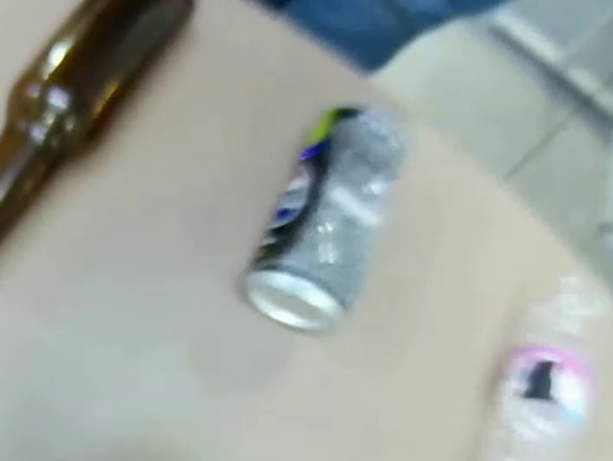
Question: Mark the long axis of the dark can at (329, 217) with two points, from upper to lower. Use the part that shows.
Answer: (367, 107) and (288, 326)

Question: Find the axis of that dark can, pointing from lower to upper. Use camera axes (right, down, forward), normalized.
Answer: (0.33, -0.86, 0.38)

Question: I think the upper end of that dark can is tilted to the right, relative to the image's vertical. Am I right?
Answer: Yes

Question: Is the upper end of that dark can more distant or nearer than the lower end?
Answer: More distant

